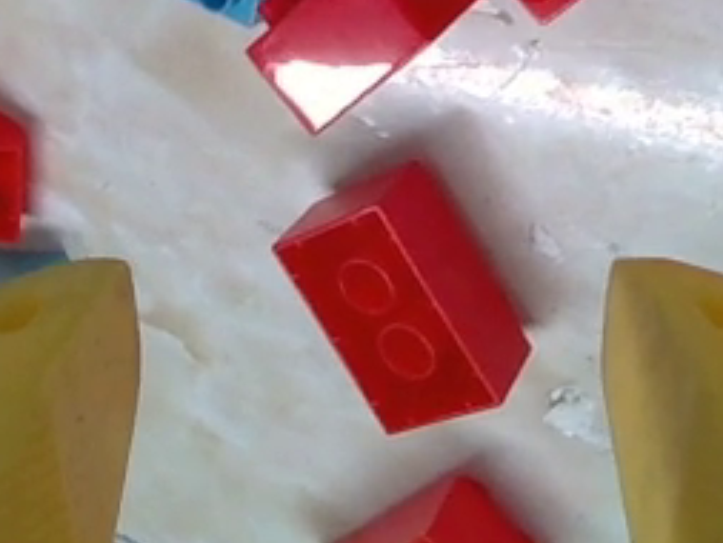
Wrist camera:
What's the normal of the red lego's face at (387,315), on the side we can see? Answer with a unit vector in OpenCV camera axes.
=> x=-0.43, y=0.52, z=-0.74
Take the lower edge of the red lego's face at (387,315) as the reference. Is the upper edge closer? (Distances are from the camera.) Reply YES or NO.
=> YES
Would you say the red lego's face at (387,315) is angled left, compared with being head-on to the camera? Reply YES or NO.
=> YES
